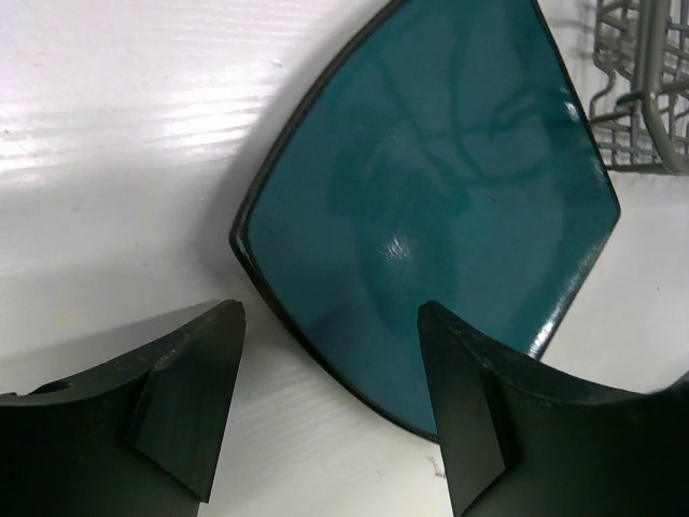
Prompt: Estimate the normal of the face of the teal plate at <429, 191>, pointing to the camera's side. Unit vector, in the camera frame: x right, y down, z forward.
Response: (0.53, 0.12, -0.84)

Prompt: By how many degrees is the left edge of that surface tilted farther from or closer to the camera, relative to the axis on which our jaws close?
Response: Closer to the camera by 32 deg.

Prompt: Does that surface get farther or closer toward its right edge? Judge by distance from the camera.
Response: Farther.

